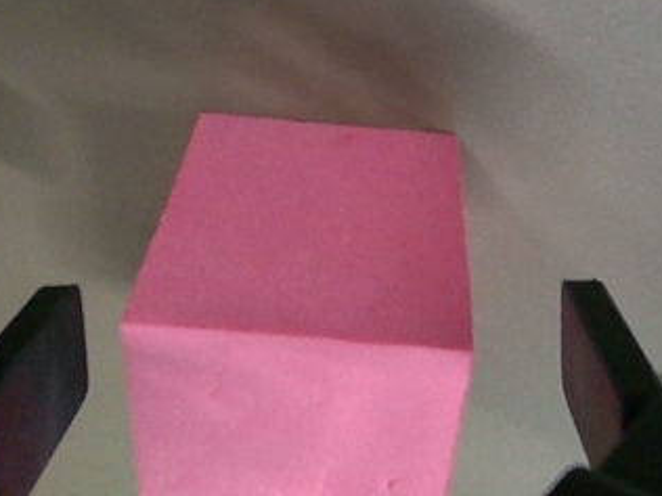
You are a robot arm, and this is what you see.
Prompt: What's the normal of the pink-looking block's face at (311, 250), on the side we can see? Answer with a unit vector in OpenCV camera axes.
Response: [0.06, -0.71, -0.70]

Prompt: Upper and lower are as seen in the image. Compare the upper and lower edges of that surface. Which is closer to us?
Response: the lower edge

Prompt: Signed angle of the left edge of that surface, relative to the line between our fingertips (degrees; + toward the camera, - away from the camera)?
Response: 6

